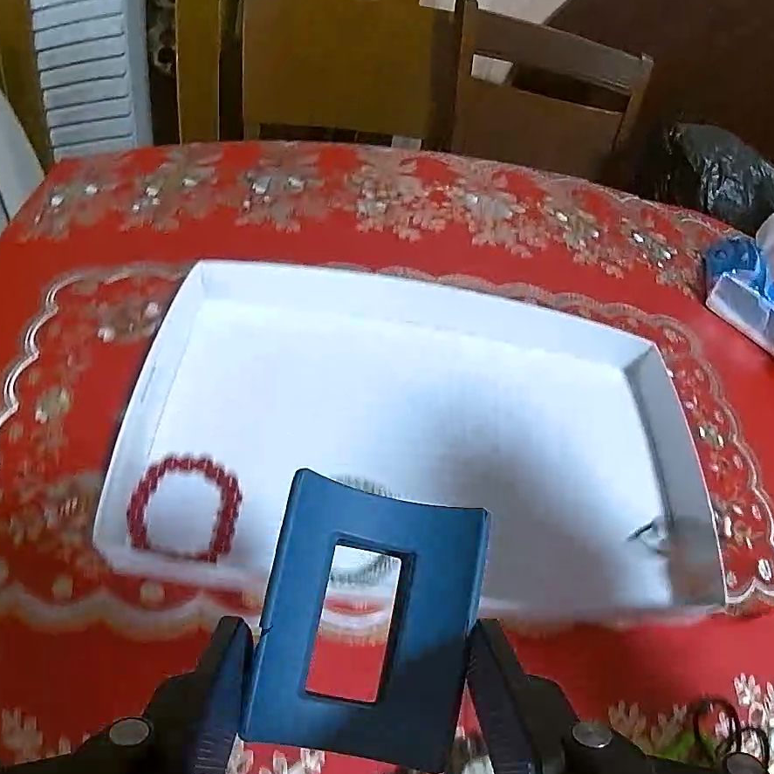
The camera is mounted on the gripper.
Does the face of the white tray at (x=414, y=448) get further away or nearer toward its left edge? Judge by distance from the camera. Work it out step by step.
Normal (right, down, forward): [0.18, -0.65, -0.74]
Result: nearer
